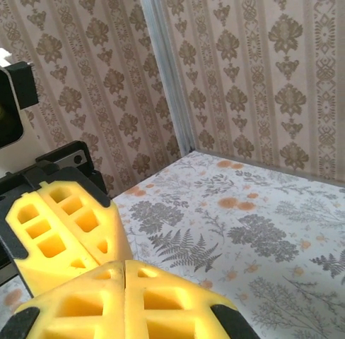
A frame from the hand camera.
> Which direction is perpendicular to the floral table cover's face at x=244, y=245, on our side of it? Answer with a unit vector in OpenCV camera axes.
[-0.24, -0.86, -0.45]
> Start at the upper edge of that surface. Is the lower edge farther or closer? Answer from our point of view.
closer
